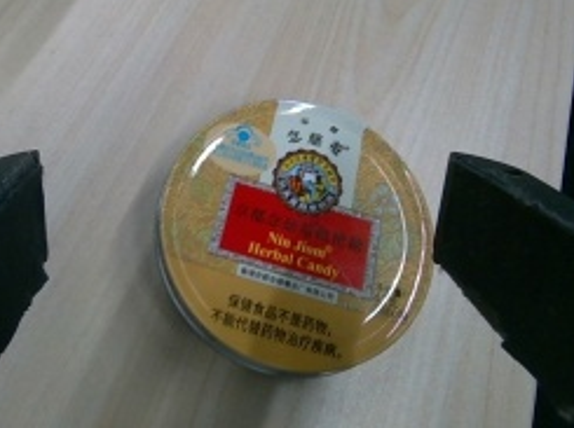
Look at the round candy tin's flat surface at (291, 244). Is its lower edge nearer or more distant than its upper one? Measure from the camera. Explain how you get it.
Normal (right, down, forward): (0.25, -0.28, -0.93)
Result: nearer
